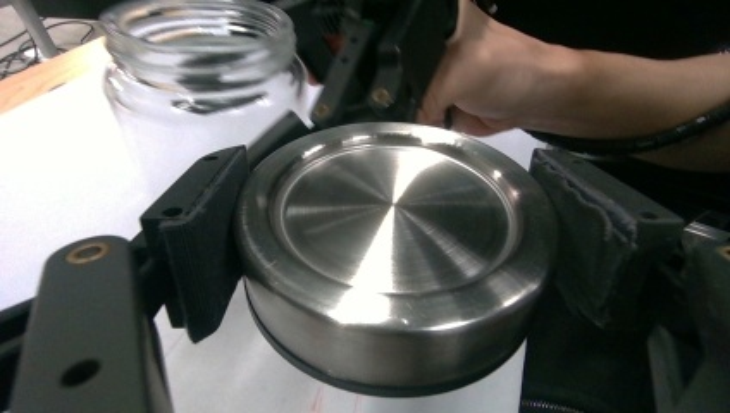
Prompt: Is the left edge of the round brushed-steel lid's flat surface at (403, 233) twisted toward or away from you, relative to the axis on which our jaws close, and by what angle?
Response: 0 degrees

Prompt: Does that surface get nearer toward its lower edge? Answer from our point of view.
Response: yes

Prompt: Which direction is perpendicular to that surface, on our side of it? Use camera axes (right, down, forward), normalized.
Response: (0.00, -0.72, -0.69)

